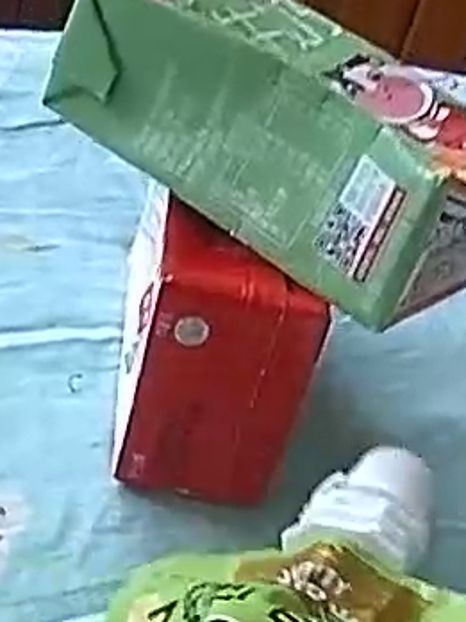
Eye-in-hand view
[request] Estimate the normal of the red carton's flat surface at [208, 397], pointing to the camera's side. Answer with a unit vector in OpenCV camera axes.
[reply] (0.02, 0.54, -0.84)
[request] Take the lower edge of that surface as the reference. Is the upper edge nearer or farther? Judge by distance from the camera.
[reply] nearer
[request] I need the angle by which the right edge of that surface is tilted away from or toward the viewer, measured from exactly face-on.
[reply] 0°
